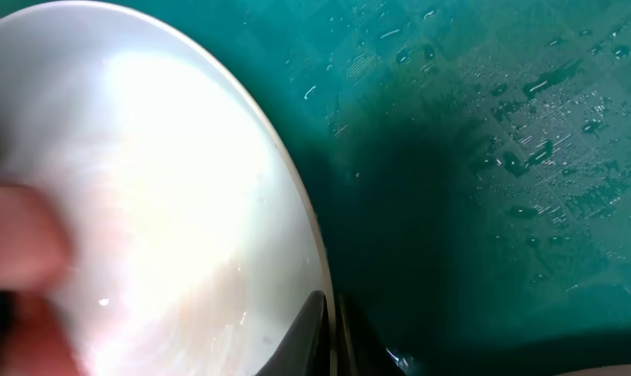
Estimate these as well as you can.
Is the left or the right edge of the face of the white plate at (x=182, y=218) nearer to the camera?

Right

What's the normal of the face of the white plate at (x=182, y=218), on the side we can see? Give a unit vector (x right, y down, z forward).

[-0.33, 0.06, -0.94]

